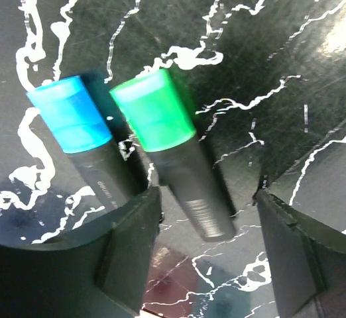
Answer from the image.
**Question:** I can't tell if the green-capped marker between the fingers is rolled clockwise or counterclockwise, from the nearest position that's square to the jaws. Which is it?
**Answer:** CCW

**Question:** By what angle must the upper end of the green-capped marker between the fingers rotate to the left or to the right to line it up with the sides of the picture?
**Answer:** turn it 28° right

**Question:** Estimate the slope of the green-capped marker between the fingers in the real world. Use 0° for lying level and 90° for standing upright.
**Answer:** 6°

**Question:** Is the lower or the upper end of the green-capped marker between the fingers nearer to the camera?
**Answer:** upper

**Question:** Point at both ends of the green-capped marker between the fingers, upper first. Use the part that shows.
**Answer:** x=136, y=76 and x=223, y=242

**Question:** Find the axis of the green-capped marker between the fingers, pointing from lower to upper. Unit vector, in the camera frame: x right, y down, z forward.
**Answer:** (-0.41, -0.76, -0.51)

